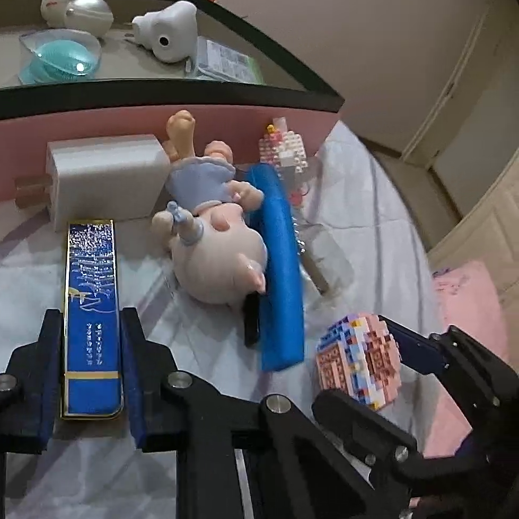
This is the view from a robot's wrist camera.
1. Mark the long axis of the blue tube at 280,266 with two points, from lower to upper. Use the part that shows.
280,370 and 267,162
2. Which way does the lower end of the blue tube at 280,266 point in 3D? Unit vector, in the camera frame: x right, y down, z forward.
[0.04, 0.88, -0.48]
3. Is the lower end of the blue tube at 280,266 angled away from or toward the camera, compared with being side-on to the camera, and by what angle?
Toward by 30 degrees
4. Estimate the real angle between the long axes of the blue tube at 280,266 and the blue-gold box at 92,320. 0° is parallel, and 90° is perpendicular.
13 degrees
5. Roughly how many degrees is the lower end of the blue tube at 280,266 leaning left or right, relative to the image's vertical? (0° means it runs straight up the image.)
Right by 4 degrees
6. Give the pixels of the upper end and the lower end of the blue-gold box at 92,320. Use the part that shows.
90,220 and 93,418
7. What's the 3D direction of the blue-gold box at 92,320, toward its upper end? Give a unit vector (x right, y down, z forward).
[-0.27, -0.86, 0.42]
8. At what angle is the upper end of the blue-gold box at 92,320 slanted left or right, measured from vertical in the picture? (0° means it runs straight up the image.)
Left by 1 degree
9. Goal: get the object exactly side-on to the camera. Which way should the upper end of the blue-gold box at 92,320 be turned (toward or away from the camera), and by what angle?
Turn it toward the camera by 21 degrees
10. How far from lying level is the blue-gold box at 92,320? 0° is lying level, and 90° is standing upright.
0 degrees
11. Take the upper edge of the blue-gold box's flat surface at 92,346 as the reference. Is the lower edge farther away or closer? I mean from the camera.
Closer
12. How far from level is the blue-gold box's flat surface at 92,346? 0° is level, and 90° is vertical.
3 degrees
